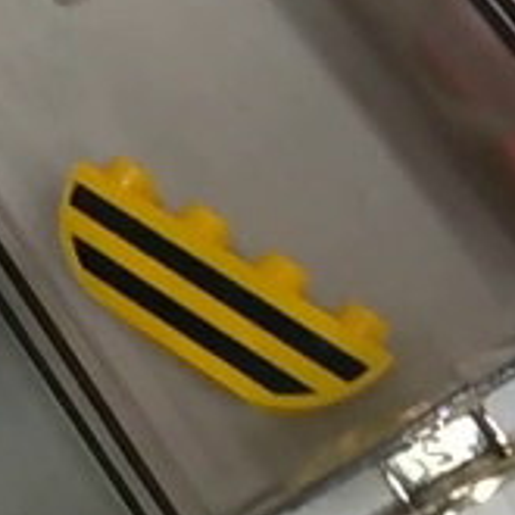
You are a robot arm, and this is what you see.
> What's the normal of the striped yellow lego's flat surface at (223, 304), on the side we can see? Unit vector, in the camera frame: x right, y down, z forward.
x=-0.02, y=-0.17, z=-0.98
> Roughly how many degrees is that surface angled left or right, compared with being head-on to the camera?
left by 2 deg
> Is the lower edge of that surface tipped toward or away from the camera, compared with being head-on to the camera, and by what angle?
toward the camera by 8 deg
